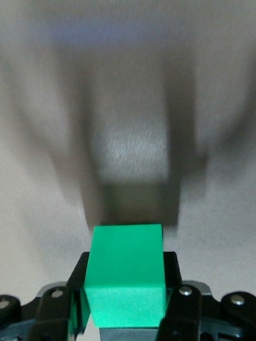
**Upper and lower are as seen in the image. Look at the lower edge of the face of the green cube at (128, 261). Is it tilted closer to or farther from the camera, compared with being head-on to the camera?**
closer to the camera

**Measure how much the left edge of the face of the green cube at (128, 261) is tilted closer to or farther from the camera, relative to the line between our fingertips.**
0°

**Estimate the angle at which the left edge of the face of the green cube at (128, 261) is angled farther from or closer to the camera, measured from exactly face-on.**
4° farther from the camera

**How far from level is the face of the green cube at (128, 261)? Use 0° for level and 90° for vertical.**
85°

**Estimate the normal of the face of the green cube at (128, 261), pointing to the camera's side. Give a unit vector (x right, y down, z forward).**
(-0.05, -0.87, -0.49)

